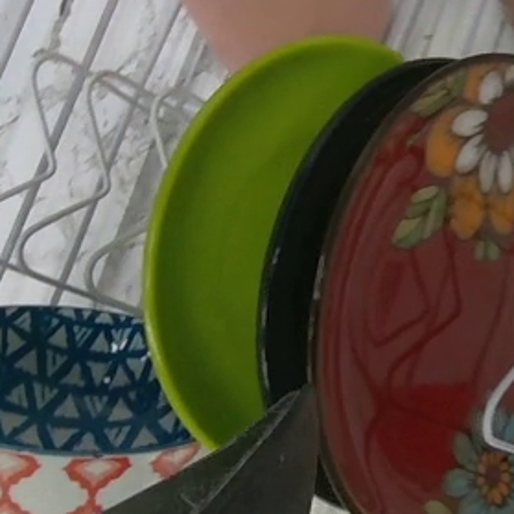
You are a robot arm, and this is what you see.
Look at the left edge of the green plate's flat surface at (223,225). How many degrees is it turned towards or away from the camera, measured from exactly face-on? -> 31° towards.
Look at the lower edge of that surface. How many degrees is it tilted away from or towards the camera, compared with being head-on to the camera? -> 5° away.
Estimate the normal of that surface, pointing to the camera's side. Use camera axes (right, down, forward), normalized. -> [0.54, 0.10, -0.83]
